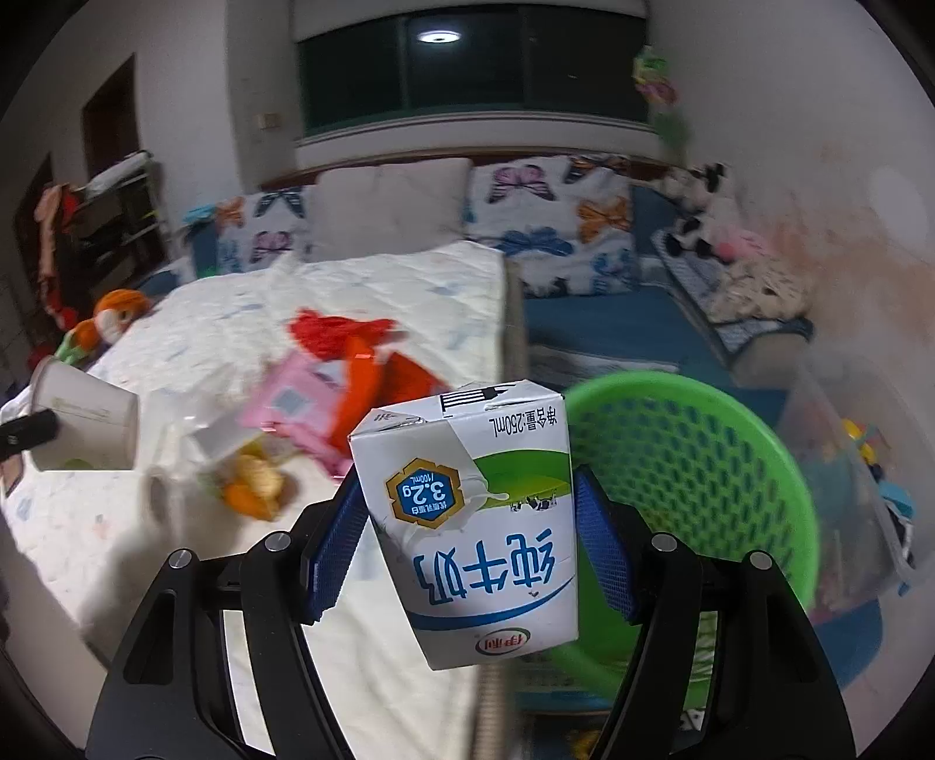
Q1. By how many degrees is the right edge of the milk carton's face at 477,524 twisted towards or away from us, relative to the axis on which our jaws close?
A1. away from us by 6 degrees

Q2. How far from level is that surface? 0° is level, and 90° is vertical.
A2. 56 degrees

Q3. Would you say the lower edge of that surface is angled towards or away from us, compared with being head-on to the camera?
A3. away from us

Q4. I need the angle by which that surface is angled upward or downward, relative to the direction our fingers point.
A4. upward by 10 degrees

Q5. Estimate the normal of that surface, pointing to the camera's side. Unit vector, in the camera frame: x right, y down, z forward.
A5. [0.09, 0.09, -0.99]

